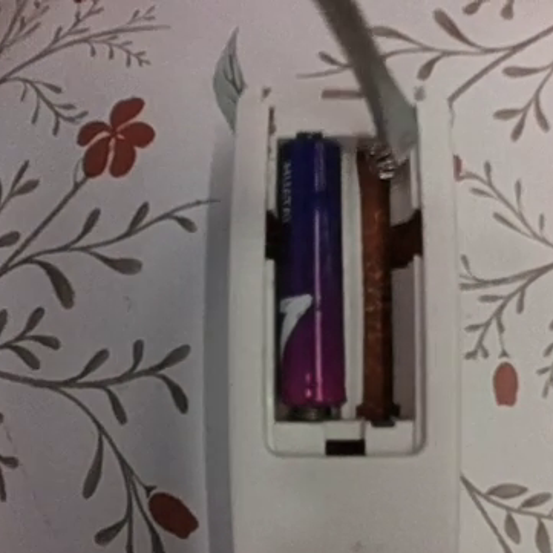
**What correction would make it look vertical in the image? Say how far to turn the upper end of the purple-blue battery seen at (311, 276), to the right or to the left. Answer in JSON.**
{"turn": "none", "degrees": 0}

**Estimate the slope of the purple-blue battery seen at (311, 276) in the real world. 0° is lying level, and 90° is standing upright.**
0°.

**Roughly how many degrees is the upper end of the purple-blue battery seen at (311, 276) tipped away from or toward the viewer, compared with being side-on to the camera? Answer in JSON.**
{"direction": "away", "degrees": 12}

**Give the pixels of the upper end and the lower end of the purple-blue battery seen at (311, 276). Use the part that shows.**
(310, 133) and (313, 419)

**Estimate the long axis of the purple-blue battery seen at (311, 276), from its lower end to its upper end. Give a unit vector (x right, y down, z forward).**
x=0.00, y=-0.98, z=0.19

